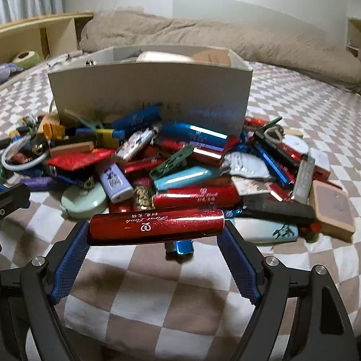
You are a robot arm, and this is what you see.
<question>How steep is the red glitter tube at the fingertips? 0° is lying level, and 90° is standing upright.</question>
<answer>5°</answer>
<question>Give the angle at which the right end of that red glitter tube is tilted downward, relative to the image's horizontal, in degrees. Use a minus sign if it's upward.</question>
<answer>-5</answer>
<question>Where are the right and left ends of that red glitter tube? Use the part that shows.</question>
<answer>(224, 218) and (86, 231)</answer>
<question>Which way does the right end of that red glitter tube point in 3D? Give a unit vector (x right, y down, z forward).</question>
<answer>x=0.99, y=-0.12, z=0.05</answer>
